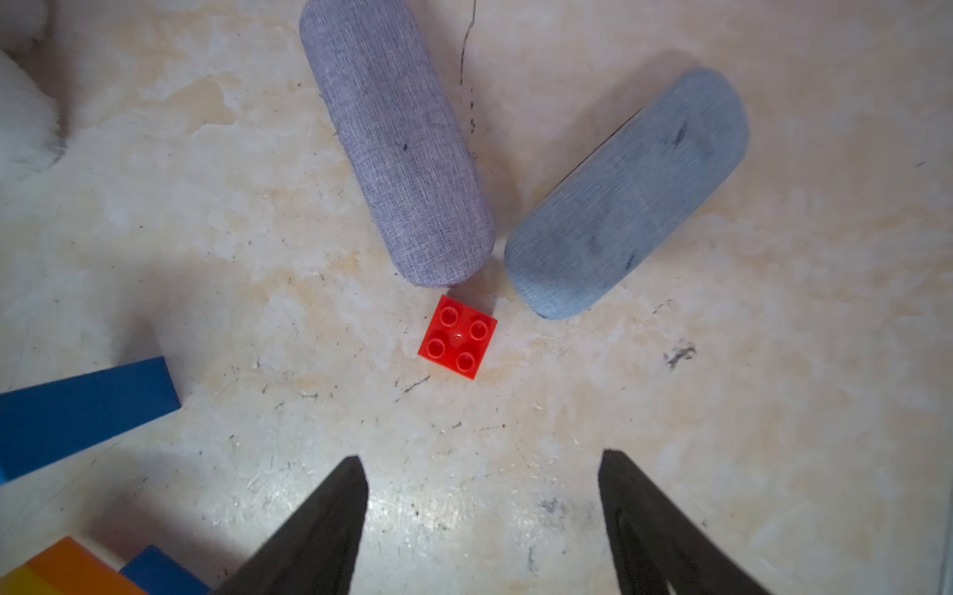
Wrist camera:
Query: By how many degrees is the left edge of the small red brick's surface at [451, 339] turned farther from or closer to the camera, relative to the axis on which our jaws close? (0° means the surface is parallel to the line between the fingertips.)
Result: Closer to the camera by 6 degrees
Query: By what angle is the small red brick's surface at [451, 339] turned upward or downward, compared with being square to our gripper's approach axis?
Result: Upward by 27 degrees
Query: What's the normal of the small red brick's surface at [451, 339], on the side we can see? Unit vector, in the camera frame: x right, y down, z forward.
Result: [0.09, 0.00, -1.00]
